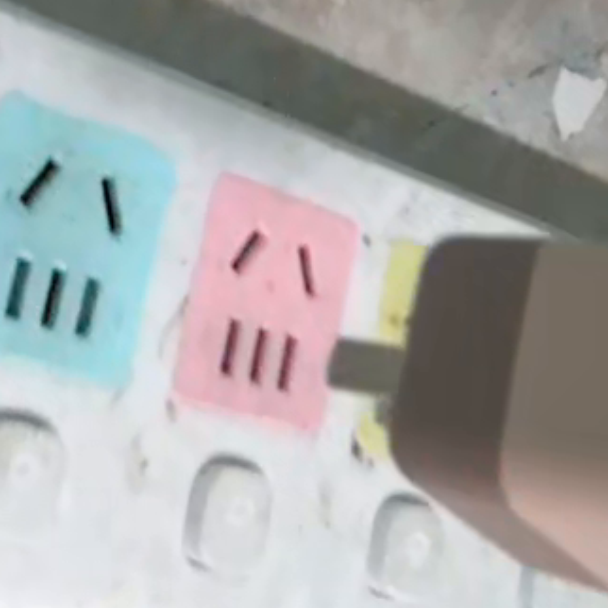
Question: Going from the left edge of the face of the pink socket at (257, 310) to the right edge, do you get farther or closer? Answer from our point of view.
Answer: Farther.

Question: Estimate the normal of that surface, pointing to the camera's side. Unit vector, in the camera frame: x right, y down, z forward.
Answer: x=0.71, y=0.15, z=-0.68

